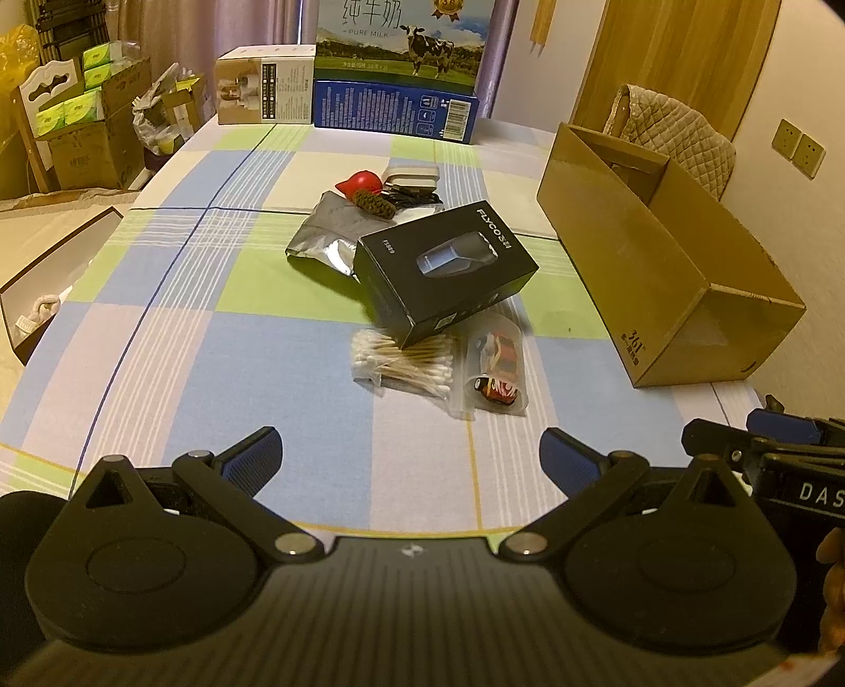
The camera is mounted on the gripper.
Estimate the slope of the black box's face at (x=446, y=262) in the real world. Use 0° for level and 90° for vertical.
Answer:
16 degrees
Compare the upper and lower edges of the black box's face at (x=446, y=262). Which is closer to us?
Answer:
lower
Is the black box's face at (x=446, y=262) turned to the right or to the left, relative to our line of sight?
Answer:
right
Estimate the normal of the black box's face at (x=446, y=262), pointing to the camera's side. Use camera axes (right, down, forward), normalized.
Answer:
[0.26, -0.40, -0.88]
